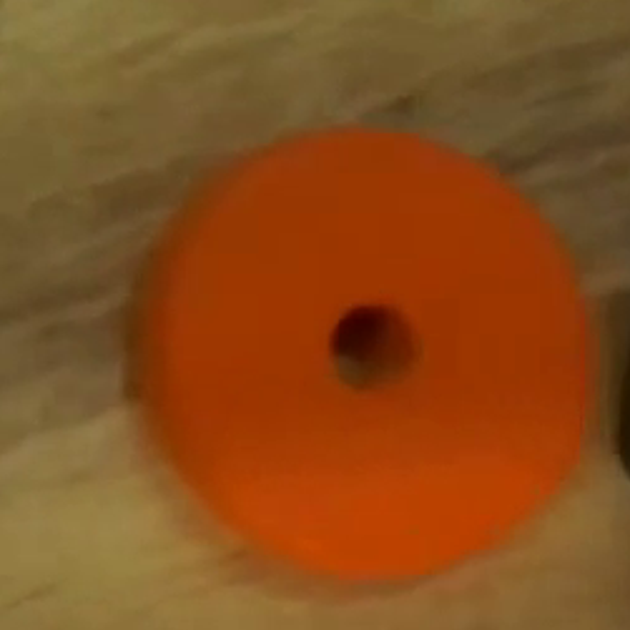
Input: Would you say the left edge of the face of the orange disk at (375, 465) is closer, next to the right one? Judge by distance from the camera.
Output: Yes.
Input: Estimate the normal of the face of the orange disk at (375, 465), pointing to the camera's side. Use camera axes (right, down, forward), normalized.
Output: x=0.31, y=0.03, z=-0.95
